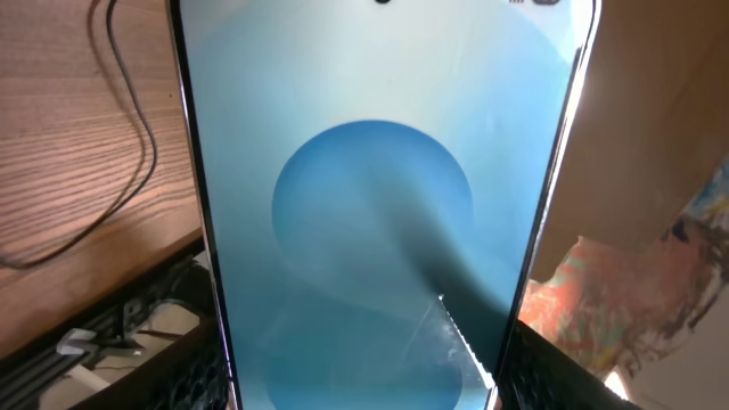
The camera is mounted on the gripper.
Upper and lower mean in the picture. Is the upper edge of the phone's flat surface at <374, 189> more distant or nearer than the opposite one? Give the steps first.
Normal (right, down, forward): (0.00, 0.37, -0.93)
Result: nearer
